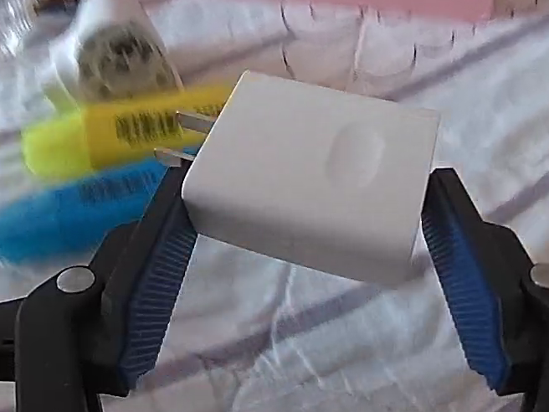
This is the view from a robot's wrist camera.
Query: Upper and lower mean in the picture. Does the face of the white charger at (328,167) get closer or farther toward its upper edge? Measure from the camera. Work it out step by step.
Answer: Normal (right, down, forward): (-0.08, -0.47, -0.88)
Result: farther
